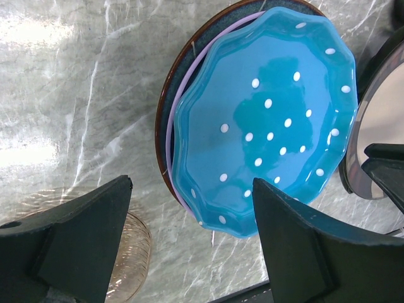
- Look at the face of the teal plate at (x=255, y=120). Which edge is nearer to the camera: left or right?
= The left edge.
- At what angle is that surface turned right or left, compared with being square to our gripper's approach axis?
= Right by 29°.
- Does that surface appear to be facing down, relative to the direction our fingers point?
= No.
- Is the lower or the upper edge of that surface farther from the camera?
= The lower edge.
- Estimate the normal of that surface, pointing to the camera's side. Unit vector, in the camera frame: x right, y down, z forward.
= [0.43, 0.34, -0.83]
